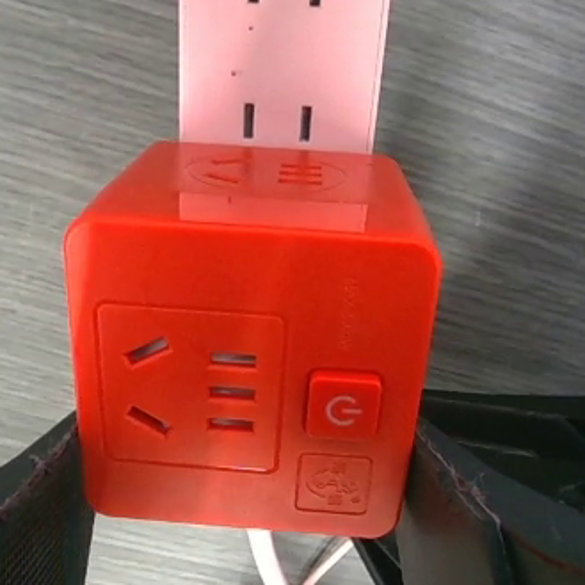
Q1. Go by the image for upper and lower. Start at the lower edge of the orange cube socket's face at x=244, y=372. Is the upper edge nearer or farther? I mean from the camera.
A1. Nearer

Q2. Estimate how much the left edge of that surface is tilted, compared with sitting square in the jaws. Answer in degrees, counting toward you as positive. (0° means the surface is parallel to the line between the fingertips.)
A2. -3

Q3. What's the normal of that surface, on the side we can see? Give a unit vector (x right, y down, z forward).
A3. [-0.01, 0.34, -0.94]

